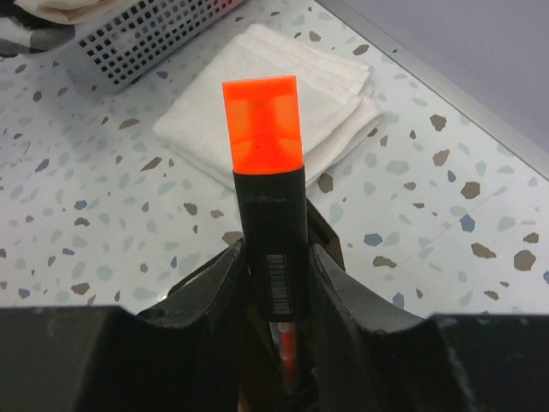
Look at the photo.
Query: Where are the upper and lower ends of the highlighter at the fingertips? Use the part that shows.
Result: [259, 79] and [283, 323]
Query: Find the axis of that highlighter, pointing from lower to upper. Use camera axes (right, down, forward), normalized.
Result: [-0.09, -0.94, -0.33]
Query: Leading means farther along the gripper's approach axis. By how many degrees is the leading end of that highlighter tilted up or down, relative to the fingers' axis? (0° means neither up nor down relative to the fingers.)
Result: Up by 60 degrees
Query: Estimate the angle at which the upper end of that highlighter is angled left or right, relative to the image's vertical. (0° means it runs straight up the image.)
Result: Left by 6 degrees
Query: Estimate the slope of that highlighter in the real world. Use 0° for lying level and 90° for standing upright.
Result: 43 degrees
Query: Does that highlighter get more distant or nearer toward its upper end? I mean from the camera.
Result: Nearer
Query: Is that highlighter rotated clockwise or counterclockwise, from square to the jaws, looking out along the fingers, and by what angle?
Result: Counterclockwise by 6 degrees
